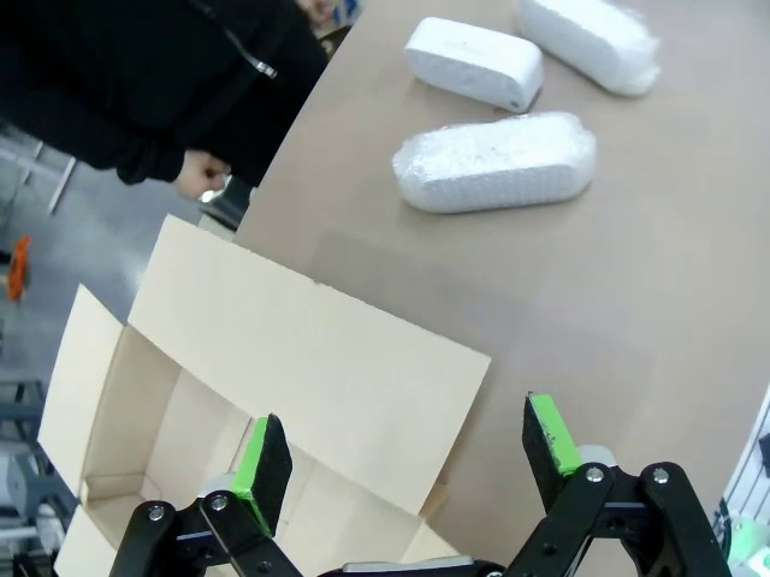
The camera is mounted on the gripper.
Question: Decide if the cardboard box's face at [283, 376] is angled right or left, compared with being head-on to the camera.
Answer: Left

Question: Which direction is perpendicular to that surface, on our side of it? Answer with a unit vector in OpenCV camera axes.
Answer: [-0.34, -0.19, -0.92]

